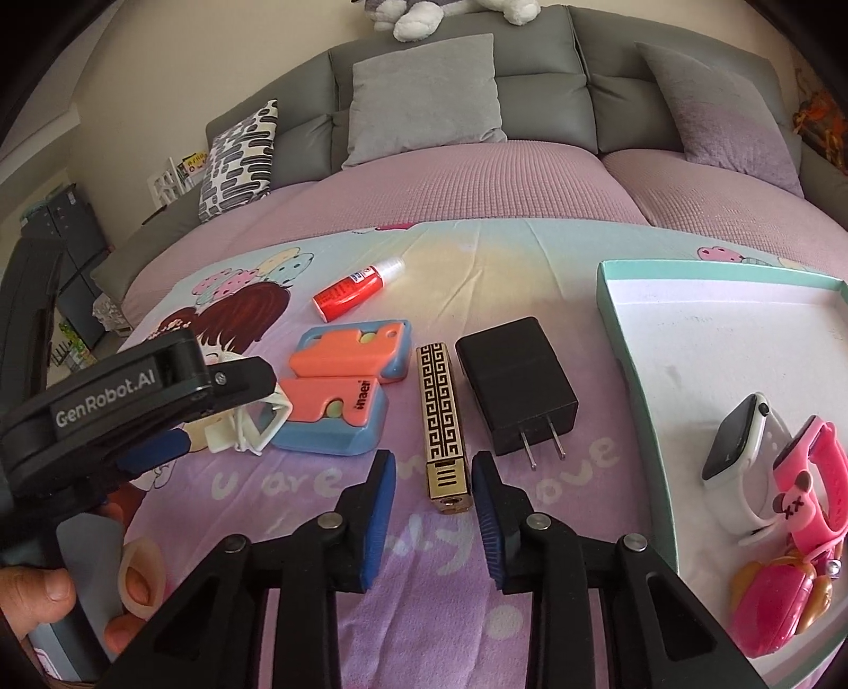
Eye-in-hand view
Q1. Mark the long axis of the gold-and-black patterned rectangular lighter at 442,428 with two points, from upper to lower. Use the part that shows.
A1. 432,343 and 451,513

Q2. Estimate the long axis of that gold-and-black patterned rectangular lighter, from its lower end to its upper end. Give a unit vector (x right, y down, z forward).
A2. [-0.07, -0.74, 0.67]

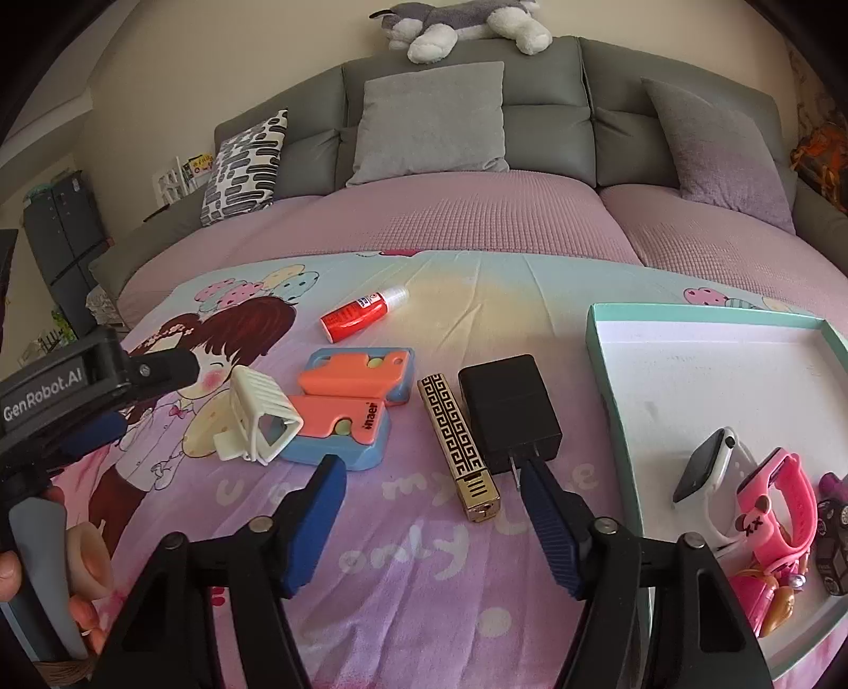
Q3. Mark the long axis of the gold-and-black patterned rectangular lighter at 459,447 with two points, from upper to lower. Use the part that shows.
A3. 428,375 and 489,518

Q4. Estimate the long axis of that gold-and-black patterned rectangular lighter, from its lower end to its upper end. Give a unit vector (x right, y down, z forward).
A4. [-0.28, -0.60, 0.75]

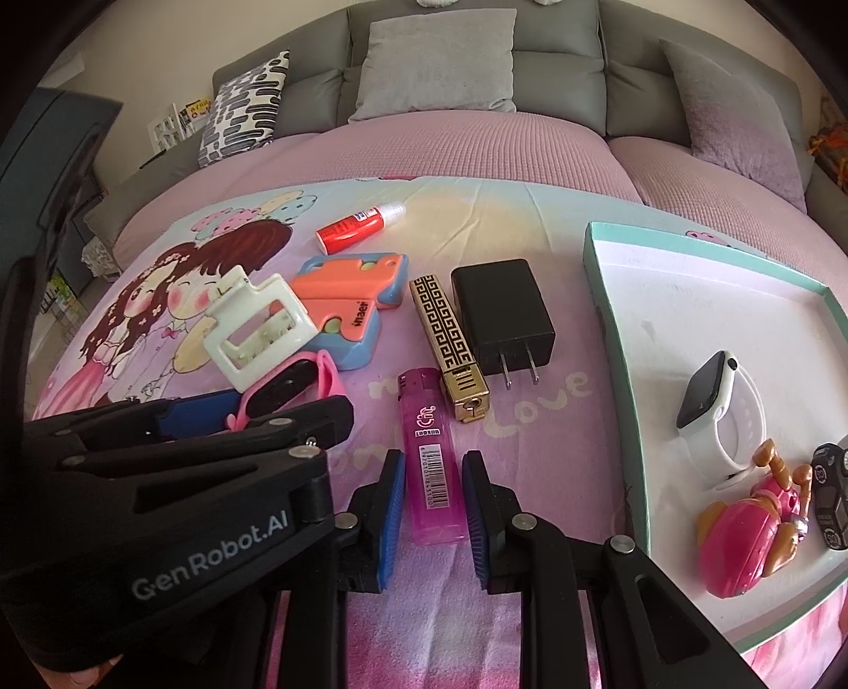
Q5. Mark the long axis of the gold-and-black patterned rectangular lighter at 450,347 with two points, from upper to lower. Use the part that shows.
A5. 422,276 and 477,419

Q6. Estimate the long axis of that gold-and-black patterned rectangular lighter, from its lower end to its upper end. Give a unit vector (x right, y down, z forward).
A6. [-0.24, -0.75, 0.62]

